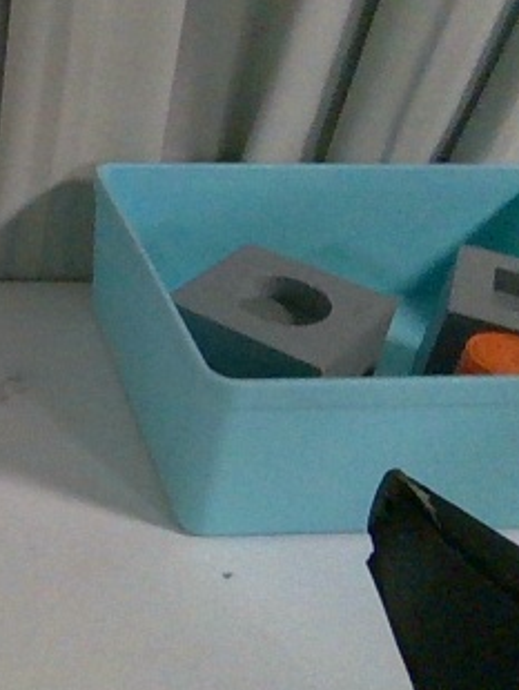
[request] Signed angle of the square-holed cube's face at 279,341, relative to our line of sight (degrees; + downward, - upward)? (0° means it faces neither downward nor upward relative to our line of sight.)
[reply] -56
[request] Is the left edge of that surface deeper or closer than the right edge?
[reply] closer
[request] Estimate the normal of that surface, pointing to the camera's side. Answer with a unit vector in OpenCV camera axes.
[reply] [0.24, -0.80, -0.55]
